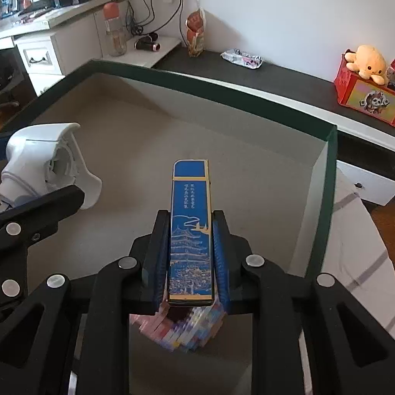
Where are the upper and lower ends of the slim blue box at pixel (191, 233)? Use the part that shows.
(190, 159) and (191, 306)
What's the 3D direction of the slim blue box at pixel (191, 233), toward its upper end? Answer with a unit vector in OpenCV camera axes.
(-0.03, -0.80, 0.61)
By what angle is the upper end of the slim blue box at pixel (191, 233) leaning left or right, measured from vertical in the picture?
1 degree left.
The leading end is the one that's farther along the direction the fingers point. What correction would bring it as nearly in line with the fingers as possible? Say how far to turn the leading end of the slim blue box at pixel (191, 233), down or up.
Turn it 29 degrees down.
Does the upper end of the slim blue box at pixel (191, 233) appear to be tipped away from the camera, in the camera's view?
Yes.
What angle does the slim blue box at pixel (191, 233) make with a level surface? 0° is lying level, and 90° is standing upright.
6 degrees.
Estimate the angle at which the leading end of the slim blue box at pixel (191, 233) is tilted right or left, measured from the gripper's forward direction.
0 degrees.
